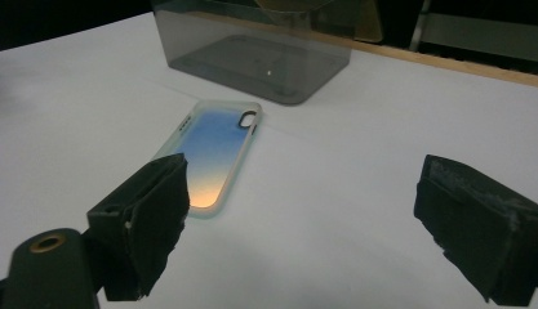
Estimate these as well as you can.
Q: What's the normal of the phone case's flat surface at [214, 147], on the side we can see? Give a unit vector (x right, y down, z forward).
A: [-0.03, -0.76, -0.65]
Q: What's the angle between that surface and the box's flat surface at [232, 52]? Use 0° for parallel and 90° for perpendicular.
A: 90 degrees
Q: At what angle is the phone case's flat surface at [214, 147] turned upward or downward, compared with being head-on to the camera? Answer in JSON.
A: {"direction": "up", "degrees": 51}
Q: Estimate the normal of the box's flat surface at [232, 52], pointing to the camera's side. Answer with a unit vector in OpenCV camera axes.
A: [-0.57, 0.55, -0.60]
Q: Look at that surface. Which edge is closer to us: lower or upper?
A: Upper
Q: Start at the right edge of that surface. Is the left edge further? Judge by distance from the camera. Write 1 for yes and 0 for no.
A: 1
